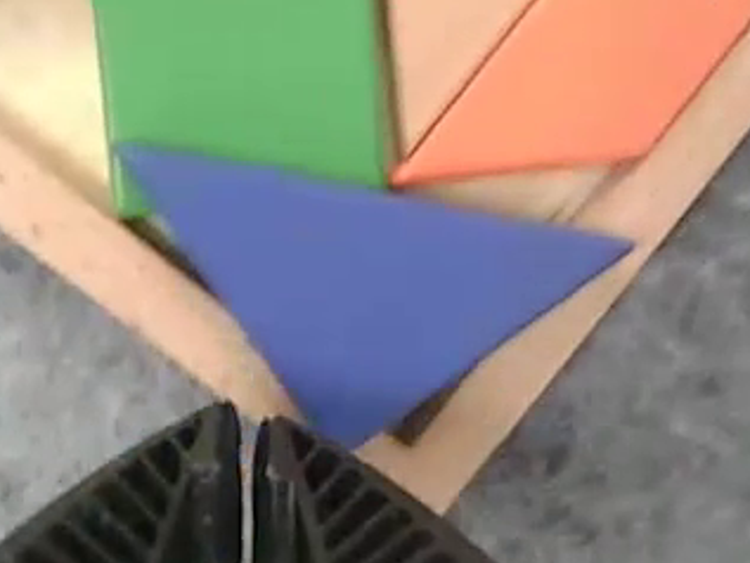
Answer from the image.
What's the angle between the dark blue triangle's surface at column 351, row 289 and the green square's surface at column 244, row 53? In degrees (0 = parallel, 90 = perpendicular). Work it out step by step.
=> Normal (right, down, forward): [0.19, 0.04, -0.98]
Other normal: [0.16, 0.09, -0.98]
Result: 3°
